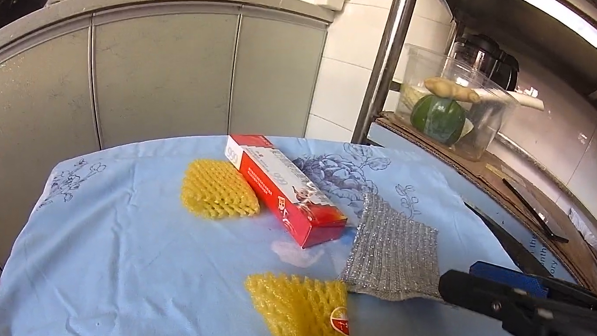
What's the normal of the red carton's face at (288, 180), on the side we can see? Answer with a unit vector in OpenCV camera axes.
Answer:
x=0.33, y=-0.83, z=-0.44
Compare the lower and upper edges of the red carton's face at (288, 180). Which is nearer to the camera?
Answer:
lower
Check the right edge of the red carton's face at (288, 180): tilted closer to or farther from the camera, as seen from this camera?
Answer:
farther
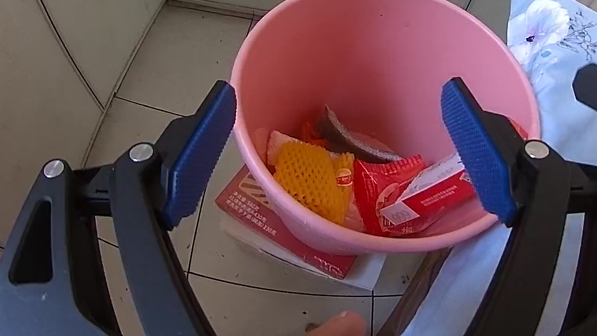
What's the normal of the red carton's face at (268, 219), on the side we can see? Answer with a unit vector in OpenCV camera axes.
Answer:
x=0.05, y=-0.33, z=-0.94
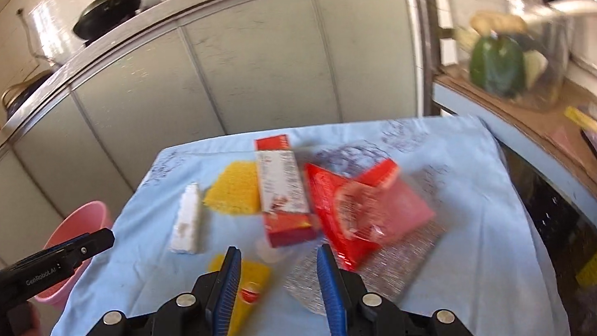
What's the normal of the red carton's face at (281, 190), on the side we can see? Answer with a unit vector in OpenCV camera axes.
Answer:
x=-0.09, y=-0.73, z=-0.68
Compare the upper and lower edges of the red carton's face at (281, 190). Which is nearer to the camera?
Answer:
lower
